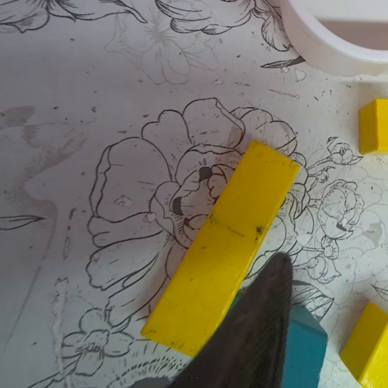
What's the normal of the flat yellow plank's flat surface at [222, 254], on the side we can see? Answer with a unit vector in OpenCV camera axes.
[-0.11, -0.03, -0.99]

